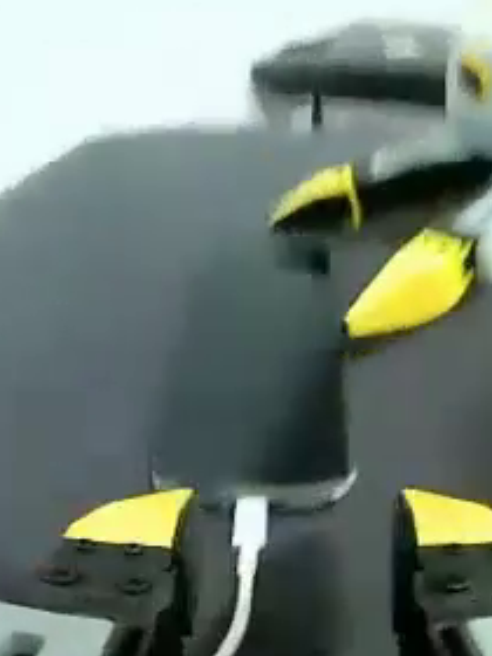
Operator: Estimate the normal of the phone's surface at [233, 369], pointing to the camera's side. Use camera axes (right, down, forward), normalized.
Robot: (-0.10, -0.78, -0.62)
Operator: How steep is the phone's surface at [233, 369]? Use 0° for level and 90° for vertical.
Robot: 1 deg.
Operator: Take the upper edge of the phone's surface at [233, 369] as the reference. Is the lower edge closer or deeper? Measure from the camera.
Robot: Closer.
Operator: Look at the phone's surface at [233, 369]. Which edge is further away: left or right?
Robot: Left.
